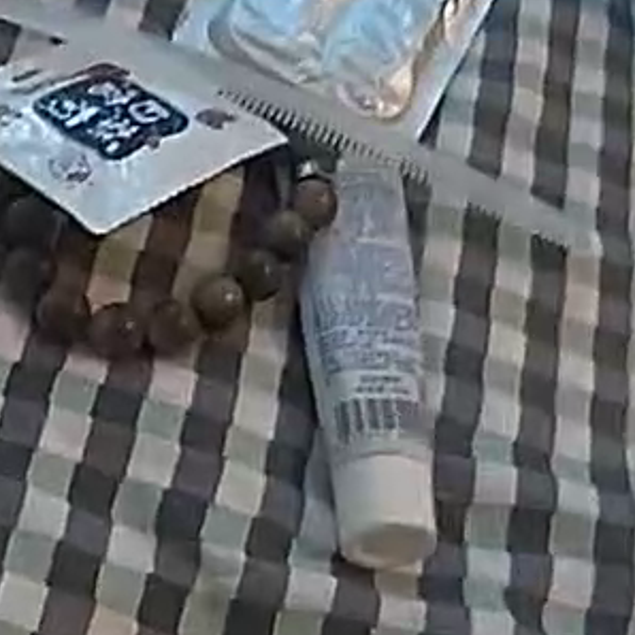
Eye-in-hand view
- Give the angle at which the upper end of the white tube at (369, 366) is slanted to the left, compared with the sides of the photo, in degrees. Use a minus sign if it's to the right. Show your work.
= Ends: upper (354, 160); lower (378, 573)
Result: 3
